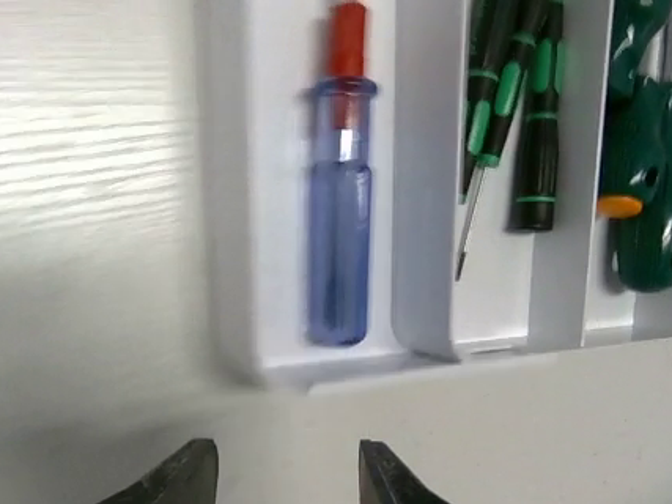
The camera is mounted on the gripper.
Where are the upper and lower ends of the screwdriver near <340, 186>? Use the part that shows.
<345, 0> and <337, 346>
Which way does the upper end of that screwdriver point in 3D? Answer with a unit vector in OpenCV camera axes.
[0.02, -1.00, -0.05]
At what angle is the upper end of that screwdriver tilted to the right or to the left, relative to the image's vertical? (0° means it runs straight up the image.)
right by 1 deg
